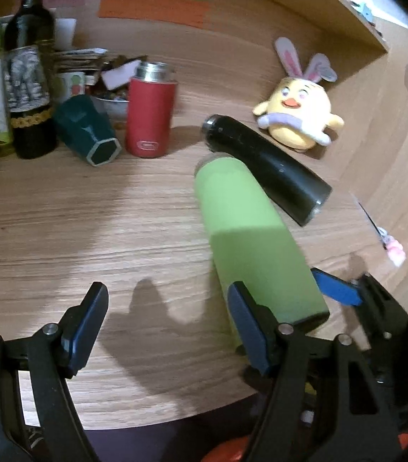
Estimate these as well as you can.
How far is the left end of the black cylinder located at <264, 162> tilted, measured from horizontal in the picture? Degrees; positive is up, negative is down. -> 40
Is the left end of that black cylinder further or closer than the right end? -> Further.
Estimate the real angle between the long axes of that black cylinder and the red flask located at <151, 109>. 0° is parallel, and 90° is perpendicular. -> 87°.
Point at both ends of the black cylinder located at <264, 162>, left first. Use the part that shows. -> <206, 119> and <317, 211>
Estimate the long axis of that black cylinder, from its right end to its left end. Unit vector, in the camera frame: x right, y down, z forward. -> x=-0.60, y=-0.71, z=0.37
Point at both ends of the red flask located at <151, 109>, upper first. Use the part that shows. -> <159, 62> and <144, 157>
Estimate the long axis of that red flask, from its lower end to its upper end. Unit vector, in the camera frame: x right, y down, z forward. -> x=0.29, y=-0.67, z=-0.68
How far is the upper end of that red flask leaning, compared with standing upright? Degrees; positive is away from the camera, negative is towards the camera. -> 2
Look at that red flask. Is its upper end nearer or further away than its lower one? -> Nearer.
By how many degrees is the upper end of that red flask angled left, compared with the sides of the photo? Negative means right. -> -9
